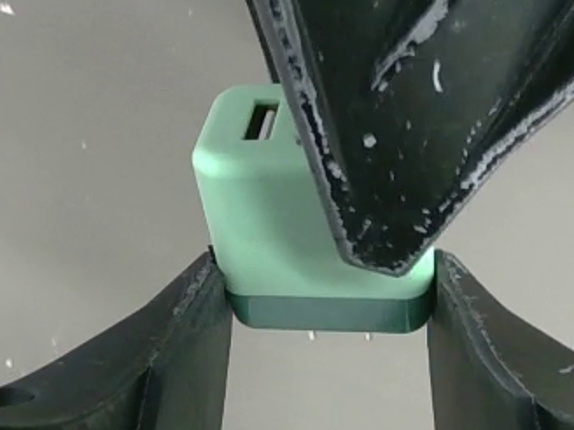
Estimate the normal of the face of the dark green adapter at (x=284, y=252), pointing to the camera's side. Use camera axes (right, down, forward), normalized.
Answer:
[-0.13, 0.66, -0.74]
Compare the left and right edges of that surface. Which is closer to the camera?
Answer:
the right edge
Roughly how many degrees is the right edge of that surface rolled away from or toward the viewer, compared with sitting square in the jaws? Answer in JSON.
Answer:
{"direction": "toward", "degrees": 4}
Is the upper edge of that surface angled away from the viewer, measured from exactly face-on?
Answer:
no
